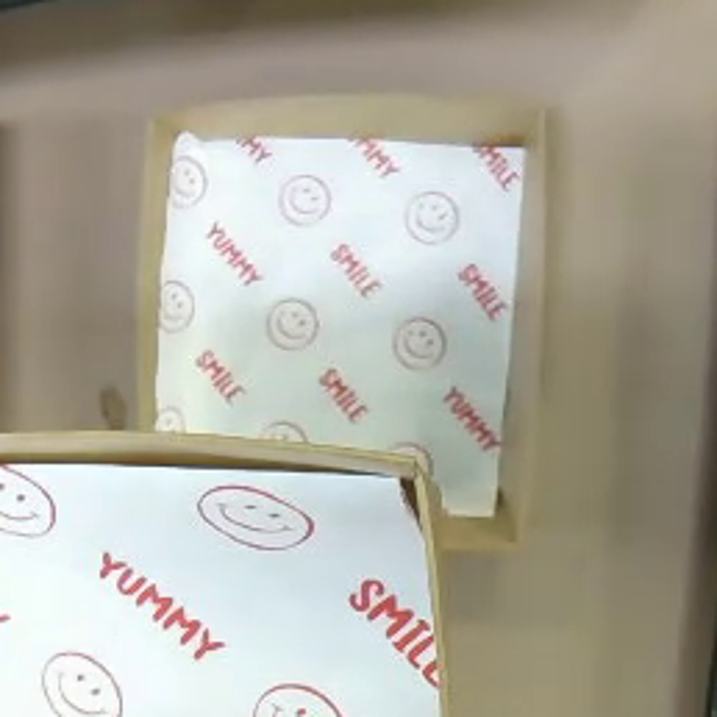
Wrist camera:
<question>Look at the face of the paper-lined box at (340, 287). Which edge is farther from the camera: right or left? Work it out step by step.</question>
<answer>Normal (right, down, forward): x=-0.18, y=0.06, z=-0.98
Result: left</answer>
